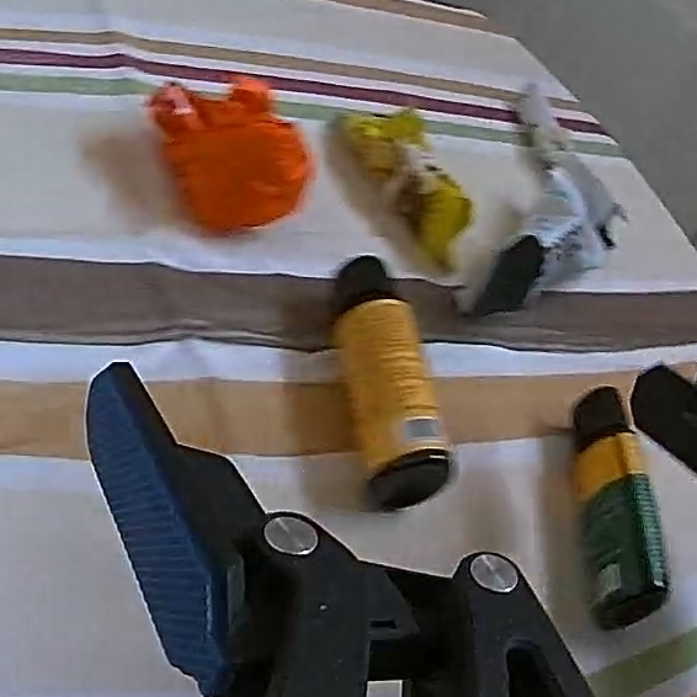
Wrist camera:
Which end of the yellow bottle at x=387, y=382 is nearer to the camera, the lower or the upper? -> Lower
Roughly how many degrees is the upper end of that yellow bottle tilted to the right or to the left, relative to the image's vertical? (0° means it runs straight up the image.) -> Left by 13 degrees
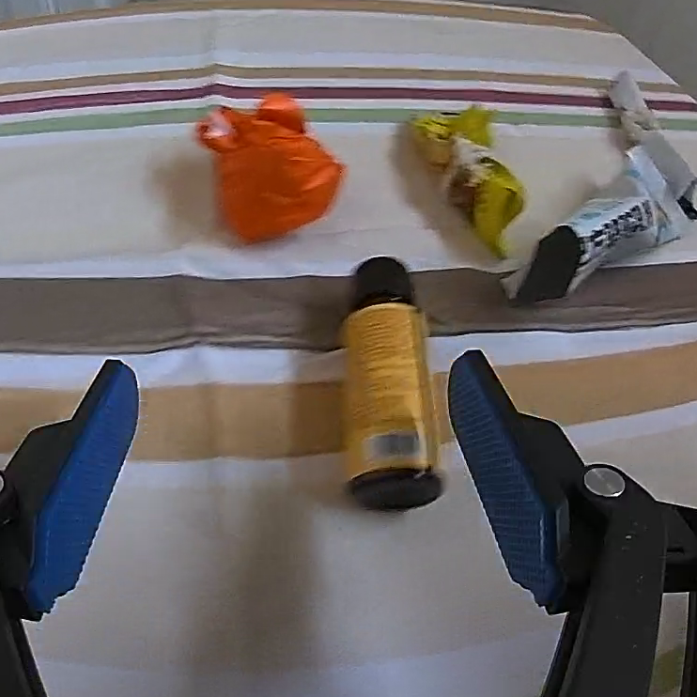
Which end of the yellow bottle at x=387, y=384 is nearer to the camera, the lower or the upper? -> Lower
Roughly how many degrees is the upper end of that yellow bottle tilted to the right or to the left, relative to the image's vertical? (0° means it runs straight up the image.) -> Left by 4 degrees
